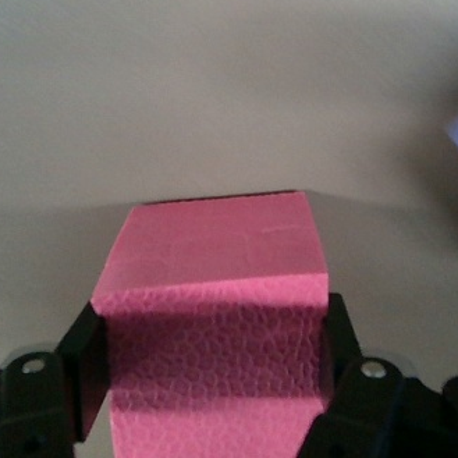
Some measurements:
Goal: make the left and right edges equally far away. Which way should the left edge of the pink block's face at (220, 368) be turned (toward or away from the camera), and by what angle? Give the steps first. Normal (right, down, forward): [0.00, 0.33, -0.95]
Result: Turn it toward the camera by 1°.
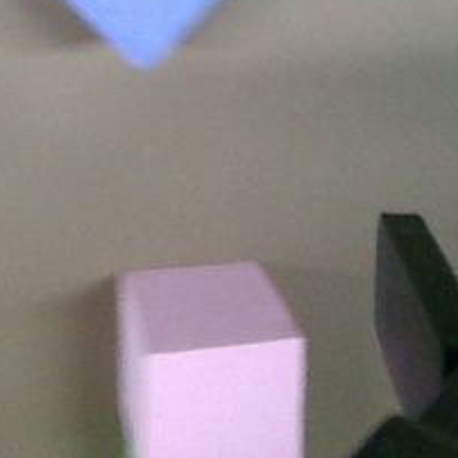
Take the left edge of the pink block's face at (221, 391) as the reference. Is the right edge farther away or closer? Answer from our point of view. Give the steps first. Normal (right, down, forward): [0.26, 0.39, -0.88]
Result: Farther away.
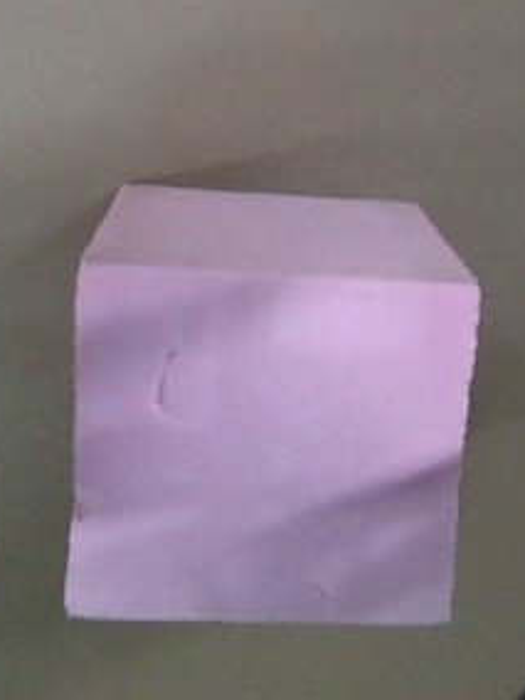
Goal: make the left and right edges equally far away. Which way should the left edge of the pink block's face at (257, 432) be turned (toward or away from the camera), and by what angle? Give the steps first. Normal (right, down, forward): [0.07, 0.41, -0.91]
Result: Turn it away from the camera by 5°.
